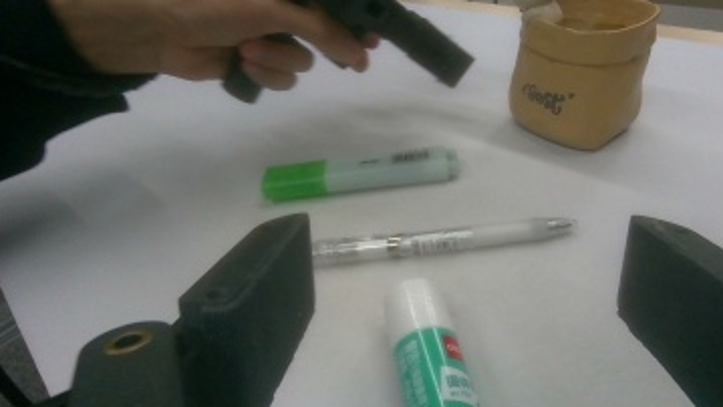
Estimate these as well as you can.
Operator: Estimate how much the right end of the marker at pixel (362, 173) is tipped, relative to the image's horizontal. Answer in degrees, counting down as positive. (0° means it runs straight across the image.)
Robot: -7
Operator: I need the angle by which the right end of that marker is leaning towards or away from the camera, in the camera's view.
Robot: towards by 6°
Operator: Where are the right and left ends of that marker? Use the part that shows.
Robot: (458, 162) and (261, 186)
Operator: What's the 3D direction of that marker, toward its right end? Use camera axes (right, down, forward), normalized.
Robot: [0.99, -0.12, -0.11]
